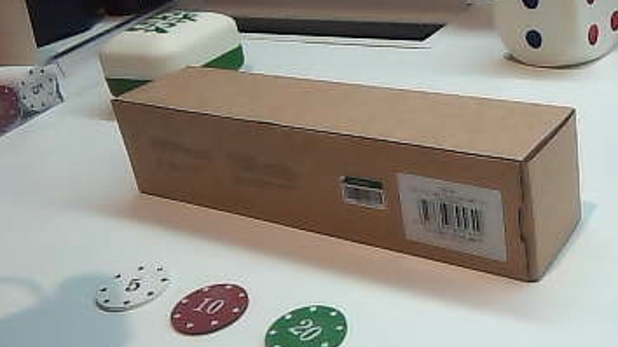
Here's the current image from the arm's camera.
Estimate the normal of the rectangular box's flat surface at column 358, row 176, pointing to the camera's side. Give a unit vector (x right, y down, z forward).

[-0.64, 0.41, -0.65]

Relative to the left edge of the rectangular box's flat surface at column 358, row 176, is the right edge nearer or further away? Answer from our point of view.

Nearer

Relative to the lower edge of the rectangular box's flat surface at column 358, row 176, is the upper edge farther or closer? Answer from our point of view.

Closer

